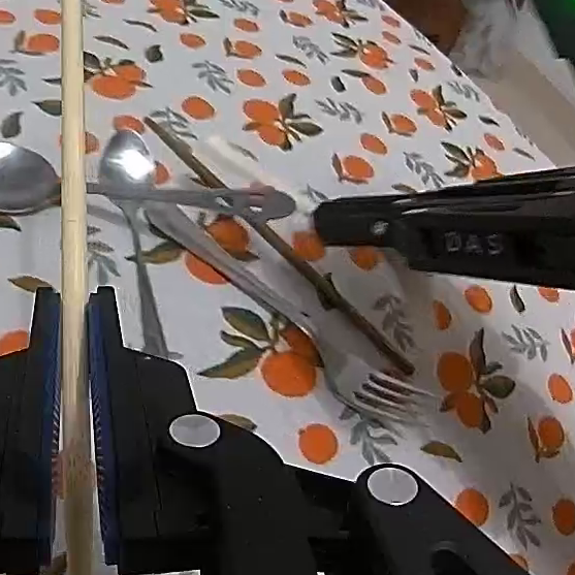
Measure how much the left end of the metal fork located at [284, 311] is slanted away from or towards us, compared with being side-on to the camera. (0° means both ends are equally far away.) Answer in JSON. {"direction": "away", "degrees": 5}
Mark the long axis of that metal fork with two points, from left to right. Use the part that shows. [153, 199] and [413, 423]
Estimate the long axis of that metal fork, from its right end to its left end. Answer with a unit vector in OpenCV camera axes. (-0.76, -0.64, 0.10)
